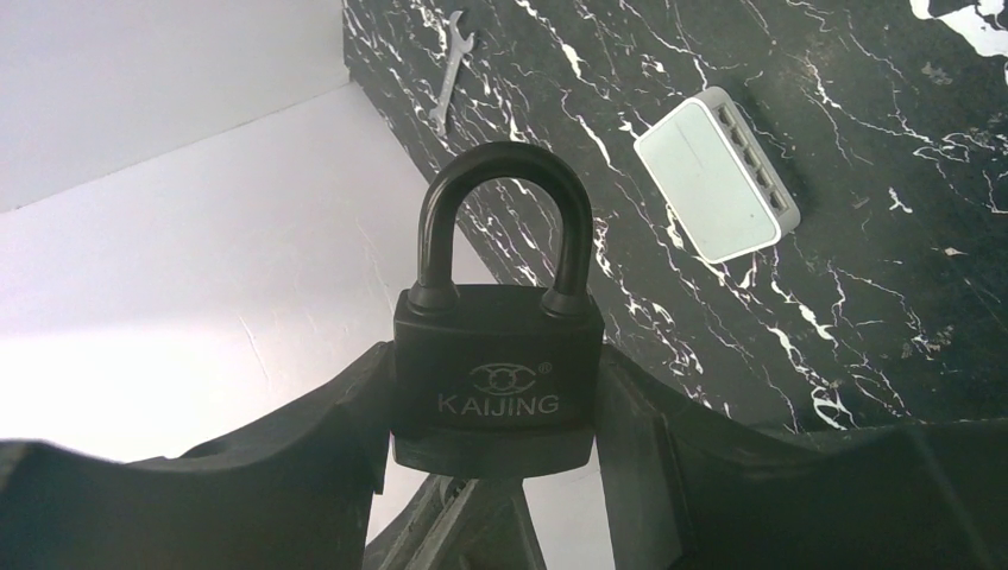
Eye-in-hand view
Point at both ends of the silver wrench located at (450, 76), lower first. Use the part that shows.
(434, 134) and (468, 13)
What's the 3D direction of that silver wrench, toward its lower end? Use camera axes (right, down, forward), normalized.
(-0.28, 0.29, 0.92)
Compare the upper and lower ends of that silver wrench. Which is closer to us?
Upper.
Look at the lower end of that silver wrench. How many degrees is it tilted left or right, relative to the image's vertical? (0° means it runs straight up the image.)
Left by 16 deg.
